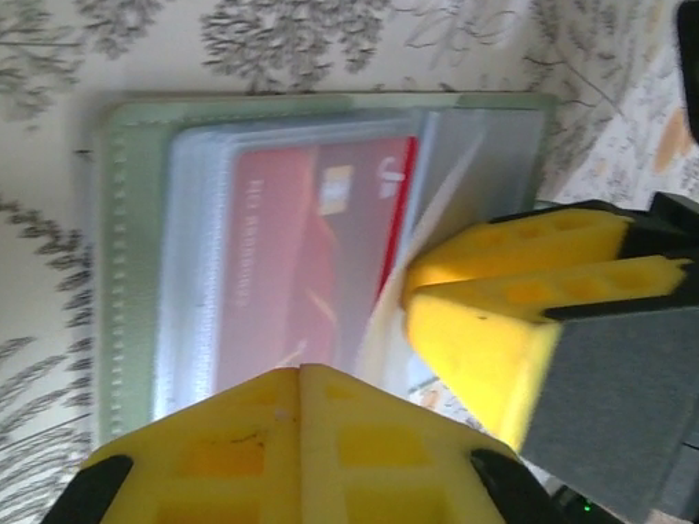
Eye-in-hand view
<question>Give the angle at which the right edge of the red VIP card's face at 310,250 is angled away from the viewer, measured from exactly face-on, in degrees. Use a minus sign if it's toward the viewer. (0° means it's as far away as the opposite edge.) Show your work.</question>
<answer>Normal (right, down, forward): (0.69, 0.38, -0.62)
Result: 44</answer>
